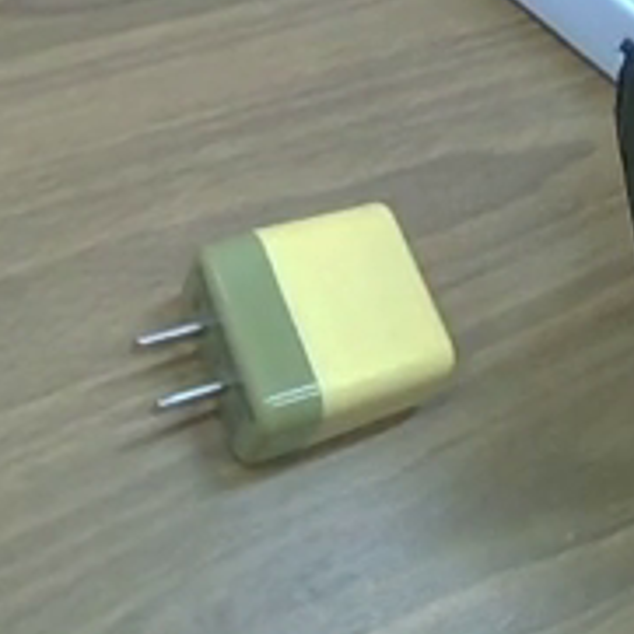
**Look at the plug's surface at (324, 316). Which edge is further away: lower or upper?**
upper

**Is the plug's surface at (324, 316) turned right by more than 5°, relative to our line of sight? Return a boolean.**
true

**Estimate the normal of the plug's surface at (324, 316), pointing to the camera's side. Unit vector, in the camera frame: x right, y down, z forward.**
(0.25, -0.37, -0.90)

